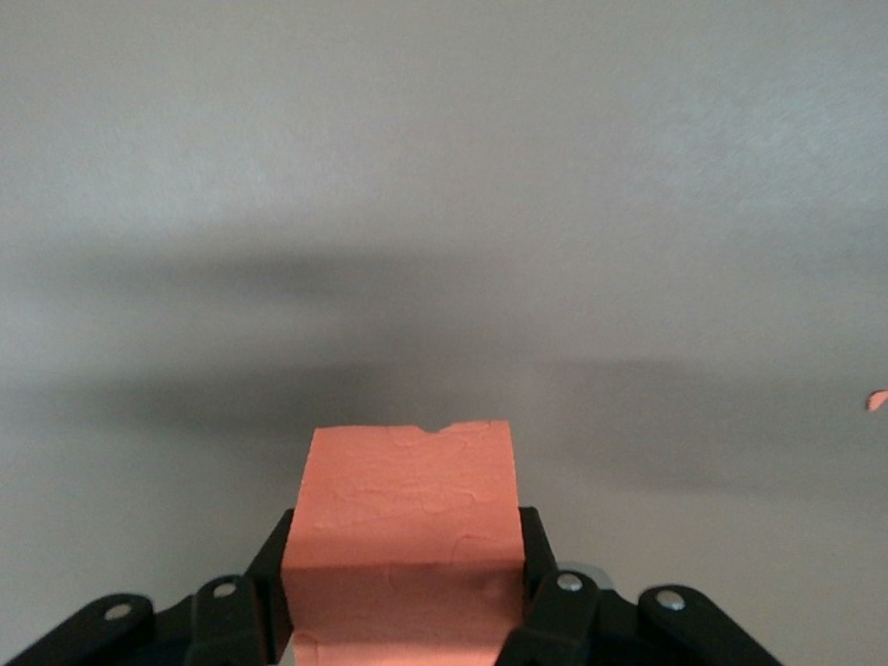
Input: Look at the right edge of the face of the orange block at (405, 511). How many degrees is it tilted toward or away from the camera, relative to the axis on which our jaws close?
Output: 2 degrees toward the camera.
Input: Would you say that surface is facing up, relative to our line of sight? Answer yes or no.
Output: Yes.
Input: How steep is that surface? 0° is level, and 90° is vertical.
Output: 72 degrees.
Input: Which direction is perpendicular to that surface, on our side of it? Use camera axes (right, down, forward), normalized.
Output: x=-0.04, y=-0.86, z=-0.50
